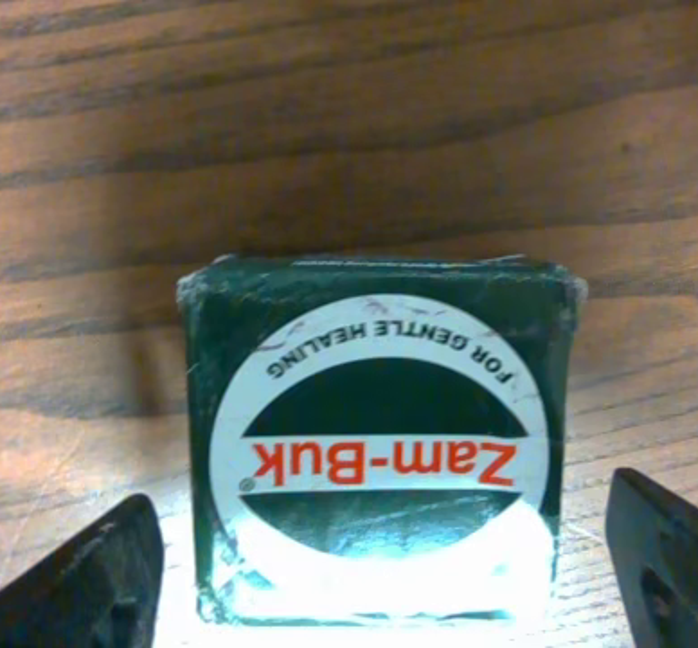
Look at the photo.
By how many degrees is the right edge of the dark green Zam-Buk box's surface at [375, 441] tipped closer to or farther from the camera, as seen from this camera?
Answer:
3 degrees farther from the camera.
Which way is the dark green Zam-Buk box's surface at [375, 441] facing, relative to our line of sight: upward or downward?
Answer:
Downward.
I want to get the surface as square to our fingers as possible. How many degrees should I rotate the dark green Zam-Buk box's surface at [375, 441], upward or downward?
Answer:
Turn it 18 degrees downward.
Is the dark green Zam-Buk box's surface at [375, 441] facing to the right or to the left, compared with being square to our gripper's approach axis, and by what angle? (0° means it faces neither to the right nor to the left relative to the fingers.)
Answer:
3 degrees to the right.
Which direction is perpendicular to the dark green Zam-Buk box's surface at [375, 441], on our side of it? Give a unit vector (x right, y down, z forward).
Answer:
(0.01, 0.12, -0.99)
